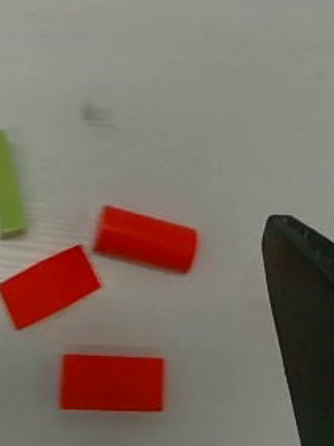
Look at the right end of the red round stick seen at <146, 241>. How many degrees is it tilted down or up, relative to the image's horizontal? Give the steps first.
Ends: right <195, 254>; left <98, 228>
Result: Down by 15°.
